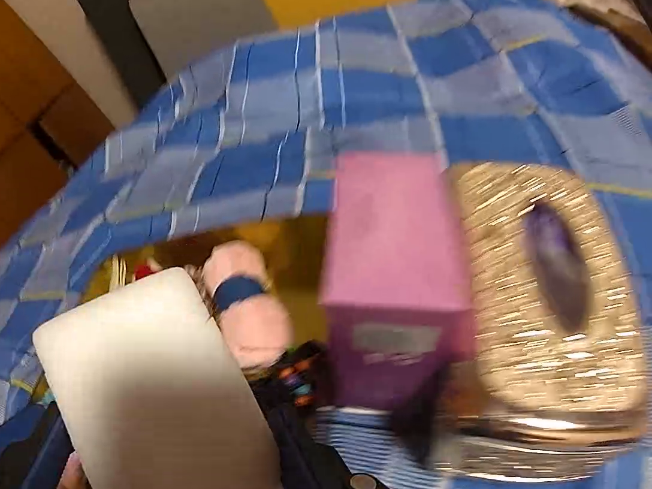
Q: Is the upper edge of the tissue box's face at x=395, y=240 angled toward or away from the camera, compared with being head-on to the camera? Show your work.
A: Normal (right, down, forward): (-0.12, -0.68, -0.72)
Result: away from the camera
